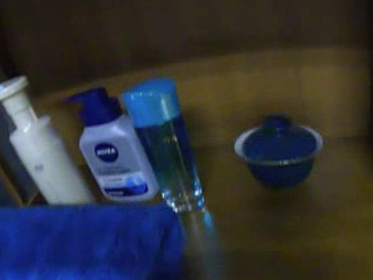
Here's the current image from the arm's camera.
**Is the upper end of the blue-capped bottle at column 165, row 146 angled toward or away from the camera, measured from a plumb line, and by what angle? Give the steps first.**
Ends: upper column 143, row 80; lower column 190, row 211
Axis, lower to upper (right, down, forward): (-0.23, -0.83, -0.52)
Up: (-0.24, -0.86, -0.45)
Result: toward the camera by 5 degrees

